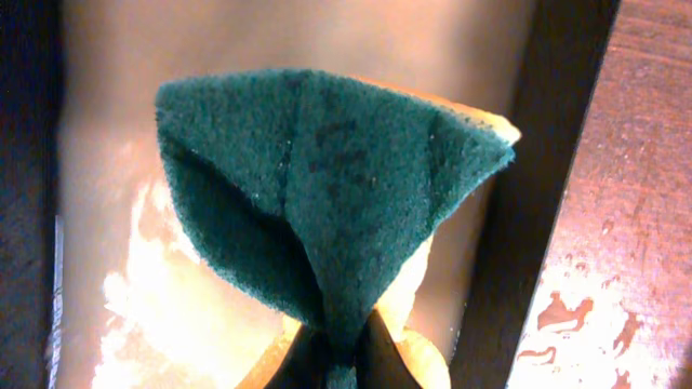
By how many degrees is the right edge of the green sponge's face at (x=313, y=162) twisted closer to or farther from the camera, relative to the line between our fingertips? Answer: 4 deg closer
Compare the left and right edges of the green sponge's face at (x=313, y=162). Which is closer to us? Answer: right
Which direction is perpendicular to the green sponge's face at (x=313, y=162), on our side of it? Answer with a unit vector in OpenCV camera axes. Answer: x=-0.08, y=-0.02, z=-1.00
